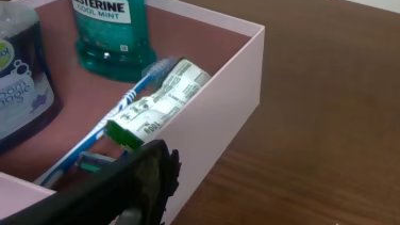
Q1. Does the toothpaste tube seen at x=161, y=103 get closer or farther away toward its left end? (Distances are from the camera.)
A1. closer

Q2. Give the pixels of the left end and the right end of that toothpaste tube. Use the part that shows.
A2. x=117, y=144 and x=200, y=66

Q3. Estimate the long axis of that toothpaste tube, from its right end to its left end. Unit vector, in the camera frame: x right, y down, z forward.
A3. [-0.55, 0.64, -0.54]

